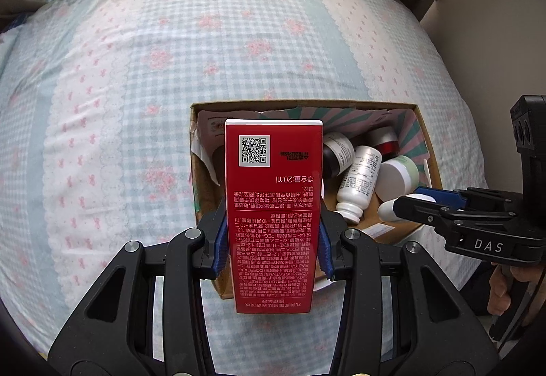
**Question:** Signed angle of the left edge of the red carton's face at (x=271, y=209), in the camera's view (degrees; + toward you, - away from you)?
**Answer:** -1

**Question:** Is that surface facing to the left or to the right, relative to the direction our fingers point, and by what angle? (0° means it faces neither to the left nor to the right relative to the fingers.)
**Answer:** 1 degree left.

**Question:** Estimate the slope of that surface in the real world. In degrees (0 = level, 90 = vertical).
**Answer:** 21 degrees.

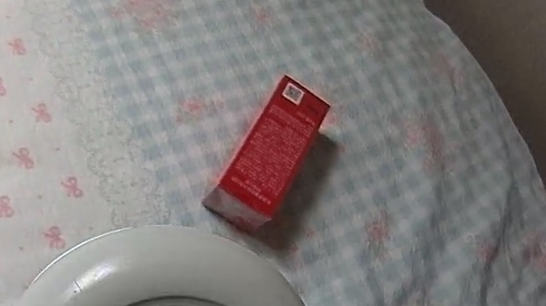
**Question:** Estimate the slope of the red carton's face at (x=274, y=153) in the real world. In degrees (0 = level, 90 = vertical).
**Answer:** 5 degrees.

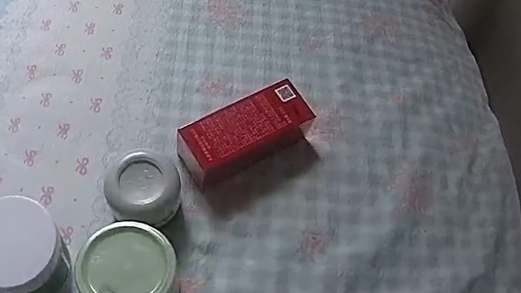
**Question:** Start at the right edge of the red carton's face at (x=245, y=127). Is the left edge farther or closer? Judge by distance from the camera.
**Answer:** Closer.

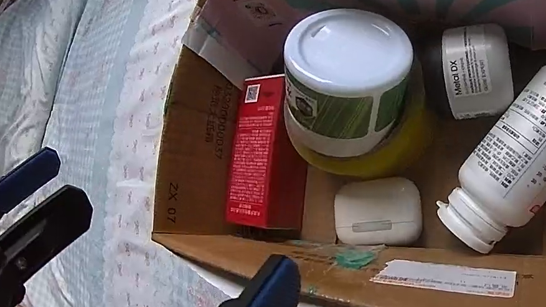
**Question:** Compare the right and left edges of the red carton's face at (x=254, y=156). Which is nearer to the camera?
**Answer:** Right.

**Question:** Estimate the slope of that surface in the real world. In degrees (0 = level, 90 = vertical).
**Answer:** 1 degree.

